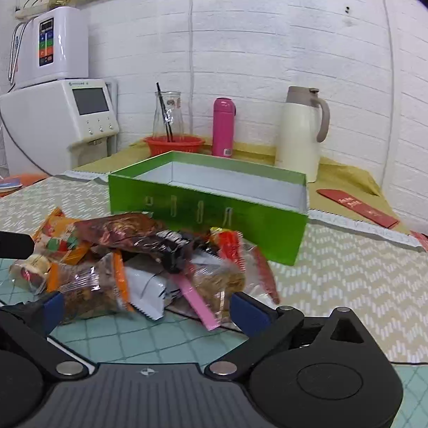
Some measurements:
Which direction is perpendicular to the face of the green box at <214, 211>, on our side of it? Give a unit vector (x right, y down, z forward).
(-0.33, 0.38, -0.86)

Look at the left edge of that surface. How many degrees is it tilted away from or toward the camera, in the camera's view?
21° away

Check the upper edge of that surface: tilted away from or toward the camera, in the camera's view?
toward

